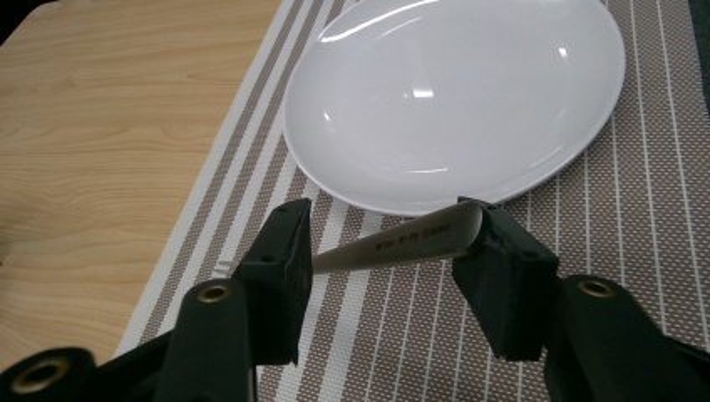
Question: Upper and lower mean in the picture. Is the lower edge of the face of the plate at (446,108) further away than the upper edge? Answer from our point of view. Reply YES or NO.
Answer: NO

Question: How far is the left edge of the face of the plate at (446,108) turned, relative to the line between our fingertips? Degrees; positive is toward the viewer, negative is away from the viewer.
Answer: -18

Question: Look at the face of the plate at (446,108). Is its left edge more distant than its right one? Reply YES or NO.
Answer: YES

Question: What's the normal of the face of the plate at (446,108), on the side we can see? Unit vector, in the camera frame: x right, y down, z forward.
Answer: [-0.30, -0.44, -0.84]

